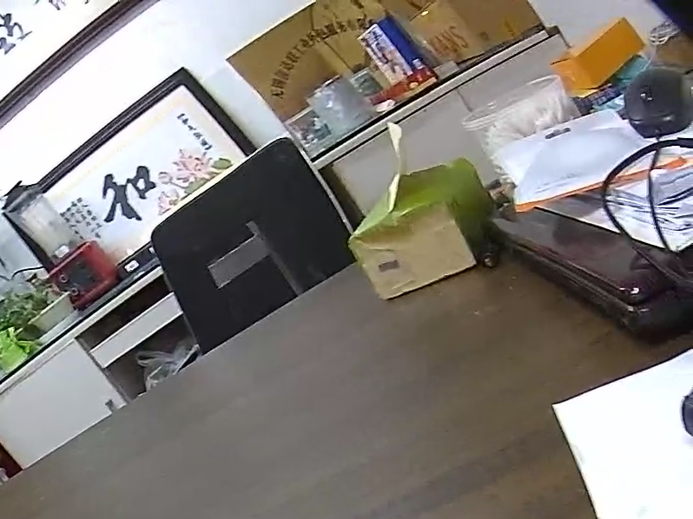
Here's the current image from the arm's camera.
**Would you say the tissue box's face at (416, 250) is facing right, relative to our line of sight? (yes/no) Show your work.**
Normal (right, down, forward): (-0.35, 0.26, -0.90)
Result: No

